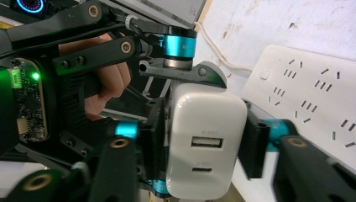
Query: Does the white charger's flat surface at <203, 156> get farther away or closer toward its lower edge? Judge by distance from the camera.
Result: Farther away
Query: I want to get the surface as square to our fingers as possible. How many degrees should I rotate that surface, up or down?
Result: Turn it up by 2 degrees
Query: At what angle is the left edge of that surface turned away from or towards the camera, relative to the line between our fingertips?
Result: Away from the camera by 1 degree
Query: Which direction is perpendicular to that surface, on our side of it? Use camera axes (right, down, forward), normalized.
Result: x=-0.01, y=0.34, z=-0.94
